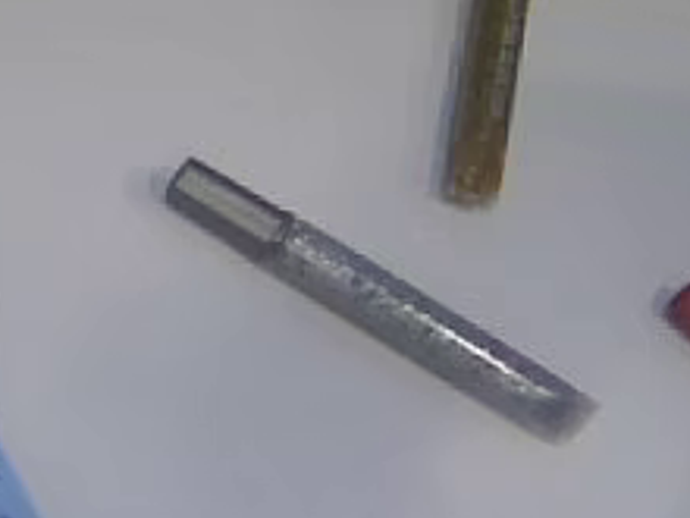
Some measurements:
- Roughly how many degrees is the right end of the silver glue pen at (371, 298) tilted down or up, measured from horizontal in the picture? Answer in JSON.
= {"direction": "down", "degrees": 31}
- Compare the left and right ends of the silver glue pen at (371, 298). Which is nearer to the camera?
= The left end
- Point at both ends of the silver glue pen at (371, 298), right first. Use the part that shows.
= (581, 425) and (173, 178)
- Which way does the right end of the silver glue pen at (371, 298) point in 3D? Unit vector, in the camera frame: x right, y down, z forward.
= (0.81, 0.54, 0.23)
